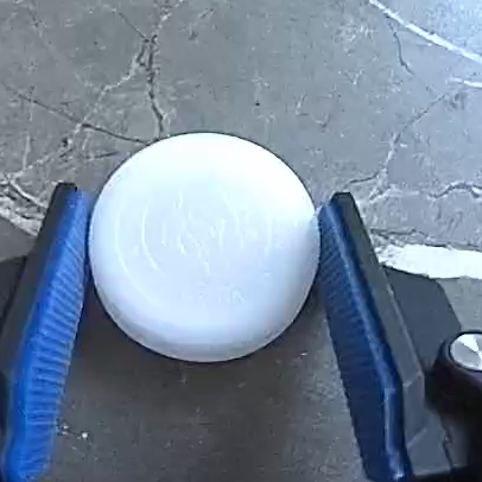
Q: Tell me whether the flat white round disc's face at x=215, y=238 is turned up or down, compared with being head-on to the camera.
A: Up
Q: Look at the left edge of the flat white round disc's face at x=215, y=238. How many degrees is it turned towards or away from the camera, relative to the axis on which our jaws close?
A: Towards by 2°
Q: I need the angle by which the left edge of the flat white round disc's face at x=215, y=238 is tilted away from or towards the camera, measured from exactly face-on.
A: Towards by 4°
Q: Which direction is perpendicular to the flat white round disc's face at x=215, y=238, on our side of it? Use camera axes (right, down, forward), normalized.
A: (0.10, -0.29, -0.95)
